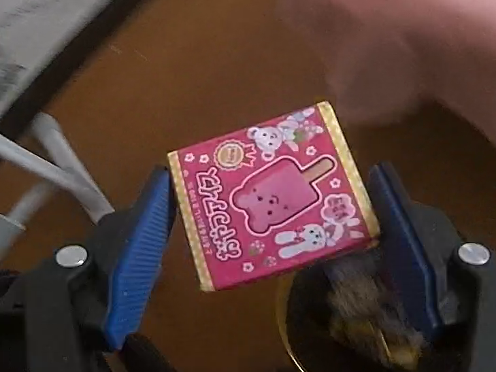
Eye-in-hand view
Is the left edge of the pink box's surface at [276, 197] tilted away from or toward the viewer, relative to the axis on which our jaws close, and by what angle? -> 5 degrees away.
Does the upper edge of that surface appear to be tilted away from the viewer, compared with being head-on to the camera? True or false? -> True.
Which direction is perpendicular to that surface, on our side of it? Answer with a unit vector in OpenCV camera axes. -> (-0.15, -0.28, -0.95)
